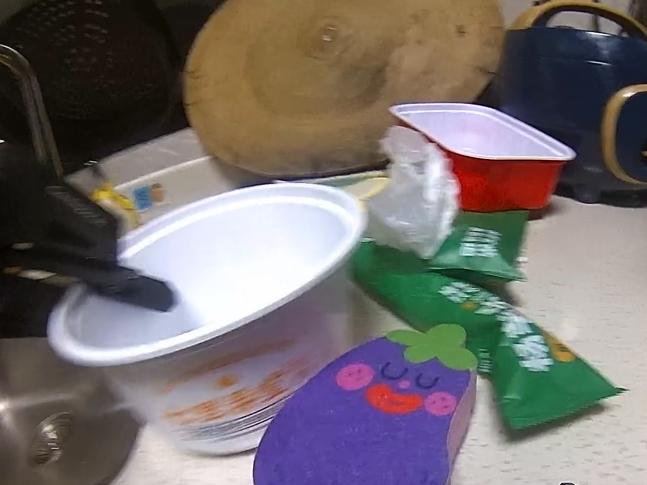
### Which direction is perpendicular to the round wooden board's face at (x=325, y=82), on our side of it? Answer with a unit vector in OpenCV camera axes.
[-0.20, 0.15, -0.97]

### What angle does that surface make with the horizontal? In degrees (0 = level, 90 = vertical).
74 degrees

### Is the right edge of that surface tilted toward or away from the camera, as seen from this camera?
Toward the camera

